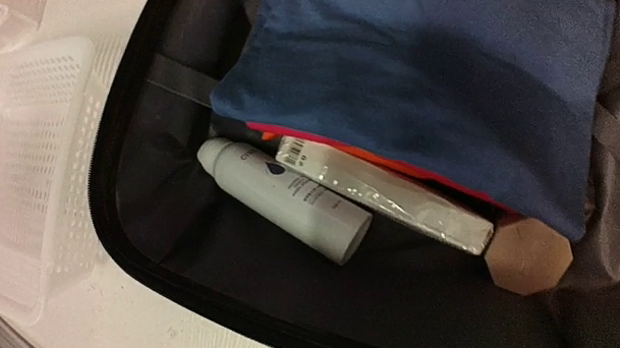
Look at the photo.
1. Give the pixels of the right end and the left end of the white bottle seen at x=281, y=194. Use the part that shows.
x=359, y=245 and x=203, y=143
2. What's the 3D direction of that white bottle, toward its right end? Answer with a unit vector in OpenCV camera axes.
x=0.80, y=0.48, z=-0.37
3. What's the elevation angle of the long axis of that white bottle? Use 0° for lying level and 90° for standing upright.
7 degrees
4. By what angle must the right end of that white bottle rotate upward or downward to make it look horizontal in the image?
turn it up by 33 degrees
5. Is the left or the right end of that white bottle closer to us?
right
